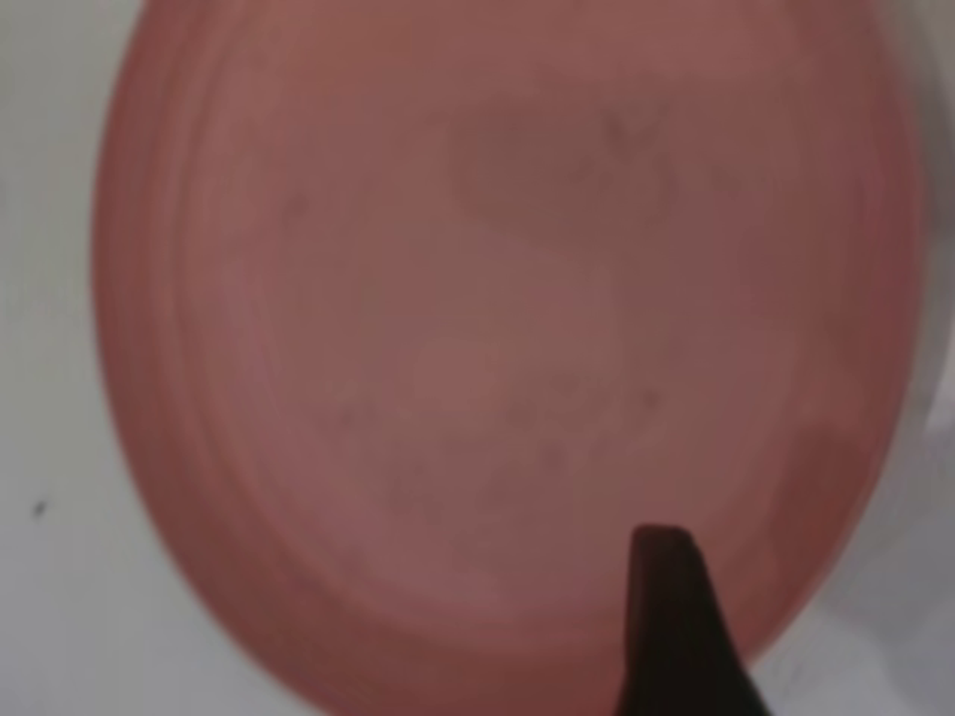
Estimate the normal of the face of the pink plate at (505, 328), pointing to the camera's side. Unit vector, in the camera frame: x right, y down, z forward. (-0.52, 0.07, -0.85)
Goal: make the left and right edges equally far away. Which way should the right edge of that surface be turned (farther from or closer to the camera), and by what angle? Turn it farther from the camera by 29 deg
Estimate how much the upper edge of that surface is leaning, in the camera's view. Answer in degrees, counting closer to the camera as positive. 3
